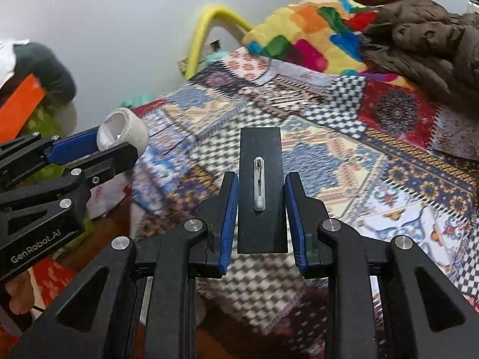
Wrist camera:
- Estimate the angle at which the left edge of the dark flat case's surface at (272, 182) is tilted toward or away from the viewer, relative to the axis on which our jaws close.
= away by 1°
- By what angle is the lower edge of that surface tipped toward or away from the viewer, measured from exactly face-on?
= toward by 22°
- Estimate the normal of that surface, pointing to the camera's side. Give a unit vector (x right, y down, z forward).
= (-0.07, -0.39, -0.92)
